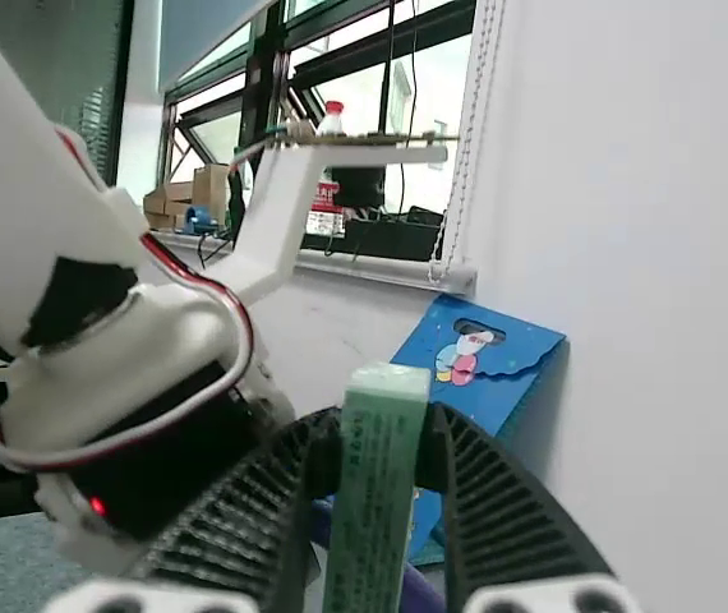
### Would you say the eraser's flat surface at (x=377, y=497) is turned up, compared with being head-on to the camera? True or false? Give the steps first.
Normal (right, down, forward): x=-0.08, y=0.18, z=-0.98
Result: False

